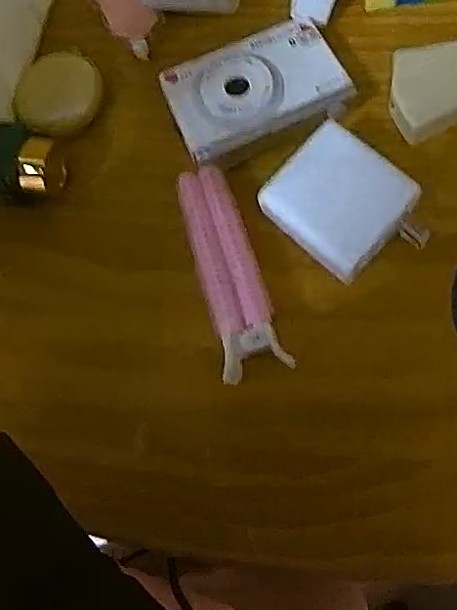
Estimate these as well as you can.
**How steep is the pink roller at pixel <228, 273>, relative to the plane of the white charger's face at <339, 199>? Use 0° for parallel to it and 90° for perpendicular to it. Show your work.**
Ends: lower <259, 377>; upper <198, 168>
Axis, upper to lower (right, down, forward): (0.27, 0.94, -0.20)
Other normal: (-0.16, -0.14, -0.98)
Result: 1 degree

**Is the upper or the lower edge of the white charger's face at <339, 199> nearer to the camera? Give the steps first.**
Normal (right, down, forward): (-0.16, -0.14, -0.98)
Result: lower

